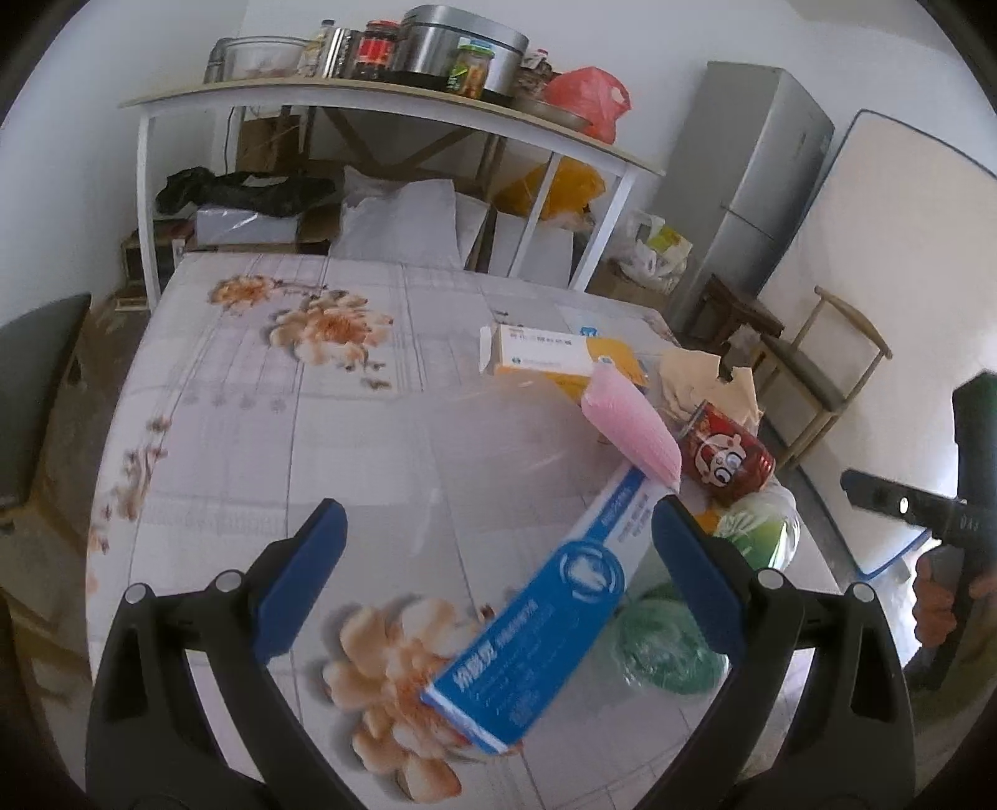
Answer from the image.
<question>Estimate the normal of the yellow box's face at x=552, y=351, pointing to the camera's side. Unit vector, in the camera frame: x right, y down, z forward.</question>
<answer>(0.15, -0.74, -0.66)</answer>
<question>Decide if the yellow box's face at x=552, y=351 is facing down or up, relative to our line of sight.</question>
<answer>Up</answer>
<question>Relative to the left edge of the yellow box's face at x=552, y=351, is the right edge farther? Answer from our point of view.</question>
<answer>Yes</answer>
